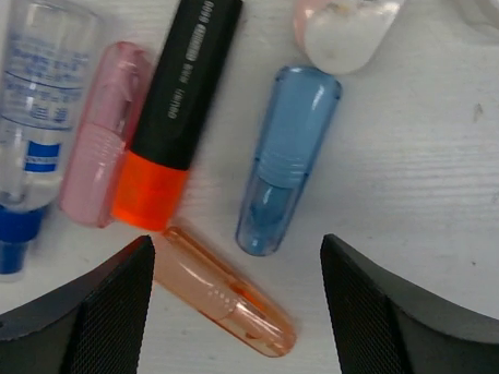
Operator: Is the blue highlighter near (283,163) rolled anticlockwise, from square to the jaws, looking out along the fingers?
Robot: no
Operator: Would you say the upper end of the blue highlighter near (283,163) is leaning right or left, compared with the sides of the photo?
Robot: right
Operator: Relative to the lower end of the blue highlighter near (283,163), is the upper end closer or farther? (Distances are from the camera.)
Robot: closer
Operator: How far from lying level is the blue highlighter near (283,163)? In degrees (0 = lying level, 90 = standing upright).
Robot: 3°
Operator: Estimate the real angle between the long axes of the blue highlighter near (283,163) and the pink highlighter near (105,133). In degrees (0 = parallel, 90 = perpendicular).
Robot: 10°
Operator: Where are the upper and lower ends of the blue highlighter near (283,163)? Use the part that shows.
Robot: (316,68) and (252,254)
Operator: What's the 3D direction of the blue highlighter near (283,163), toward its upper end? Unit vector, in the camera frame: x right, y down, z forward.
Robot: [0.28, -0.88, -0.37]
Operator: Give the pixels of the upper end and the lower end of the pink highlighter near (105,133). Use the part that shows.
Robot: (135,44) and (75,223)
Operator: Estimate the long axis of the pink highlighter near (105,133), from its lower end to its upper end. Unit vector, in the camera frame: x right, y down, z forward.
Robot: [0.39, -0.89, -0.24]
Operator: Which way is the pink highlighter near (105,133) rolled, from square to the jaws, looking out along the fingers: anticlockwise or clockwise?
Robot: clockwise
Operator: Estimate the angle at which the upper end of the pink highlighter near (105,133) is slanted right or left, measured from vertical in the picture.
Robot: right by 19°
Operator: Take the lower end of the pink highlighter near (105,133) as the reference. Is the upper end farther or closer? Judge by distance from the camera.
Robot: closer
